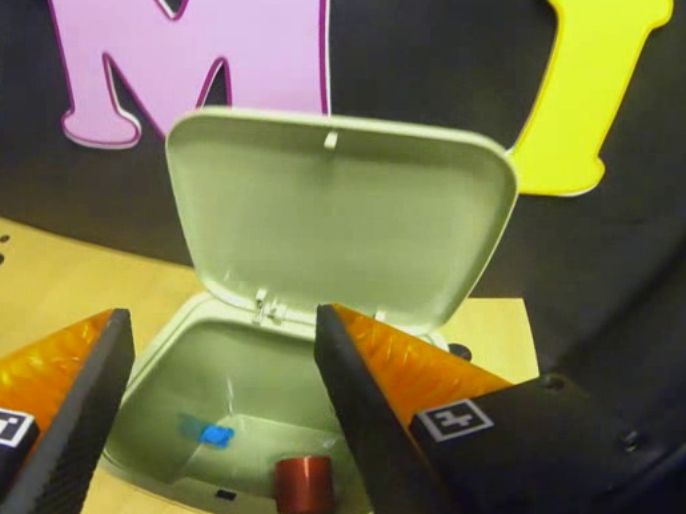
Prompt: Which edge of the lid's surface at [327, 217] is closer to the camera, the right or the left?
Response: right

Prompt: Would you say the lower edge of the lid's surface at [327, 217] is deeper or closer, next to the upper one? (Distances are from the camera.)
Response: deeper

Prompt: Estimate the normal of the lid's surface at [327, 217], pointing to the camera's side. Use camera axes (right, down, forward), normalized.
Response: (-0.22, 0.75, -0.63)

